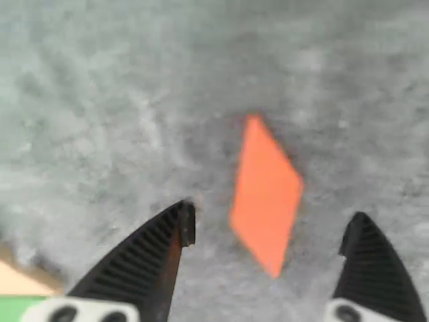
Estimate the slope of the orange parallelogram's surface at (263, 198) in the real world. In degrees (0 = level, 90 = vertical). 1°
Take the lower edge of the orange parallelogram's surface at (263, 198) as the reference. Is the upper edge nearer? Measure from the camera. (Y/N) Y
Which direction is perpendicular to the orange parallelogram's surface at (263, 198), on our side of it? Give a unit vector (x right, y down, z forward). x=-0.06, y=0.37, z=-0.93
